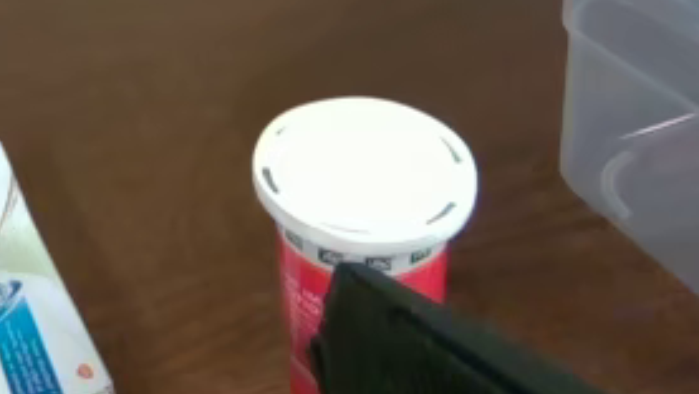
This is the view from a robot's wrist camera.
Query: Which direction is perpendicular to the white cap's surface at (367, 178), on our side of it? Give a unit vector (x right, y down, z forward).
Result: (0.03, -0.59, -0.81)
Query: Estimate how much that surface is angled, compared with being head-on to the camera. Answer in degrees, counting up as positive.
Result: 37
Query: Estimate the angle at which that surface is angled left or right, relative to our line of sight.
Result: right by 3 degrees
